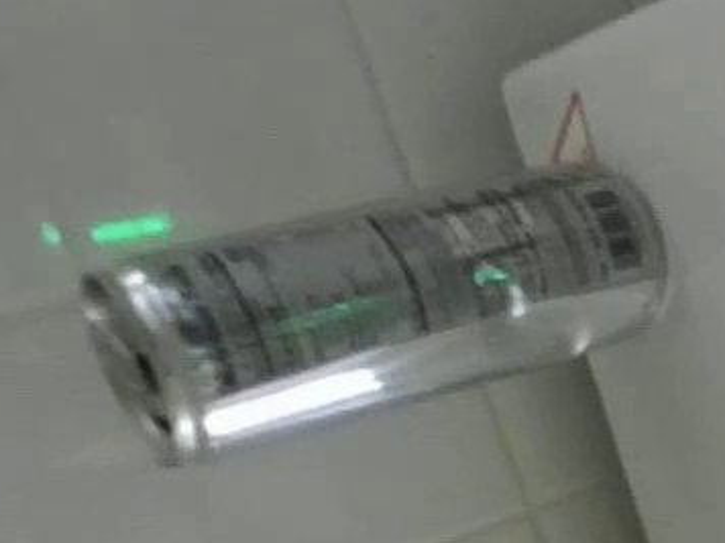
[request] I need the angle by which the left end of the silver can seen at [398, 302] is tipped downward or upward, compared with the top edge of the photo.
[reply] Downward by 14 deg
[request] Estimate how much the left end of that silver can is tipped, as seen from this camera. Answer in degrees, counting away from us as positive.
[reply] -21
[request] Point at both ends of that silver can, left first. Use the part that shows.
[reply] [106, 377] and [661, 234]
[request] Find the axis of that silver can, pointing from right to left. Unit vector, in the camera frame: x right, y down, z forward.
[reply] (-0.90, 0.27, -0.34)
